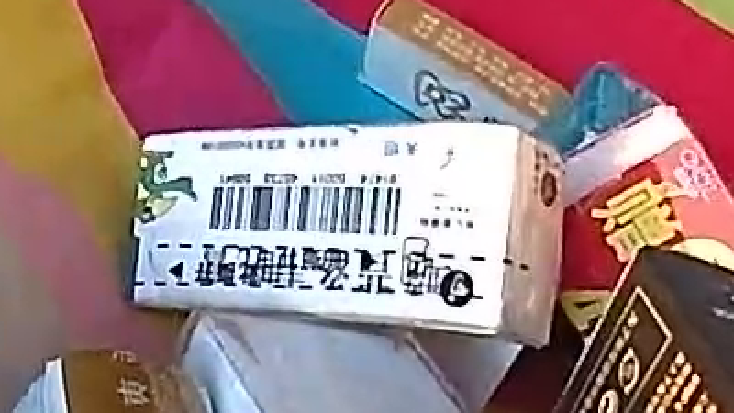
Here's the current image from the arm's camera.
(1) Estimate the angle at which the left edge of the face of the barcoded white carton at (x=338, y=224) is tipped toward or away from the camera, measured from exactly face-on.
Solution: 28 degrees away from the camera
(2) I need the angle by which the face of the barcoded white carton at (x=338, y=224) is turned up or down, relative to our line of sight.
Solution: 15 degrees up
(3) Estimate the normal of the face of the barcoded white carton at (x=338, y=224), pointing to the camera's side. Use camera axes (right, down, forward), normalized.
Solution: (-0.44, -0.24, -0.87)
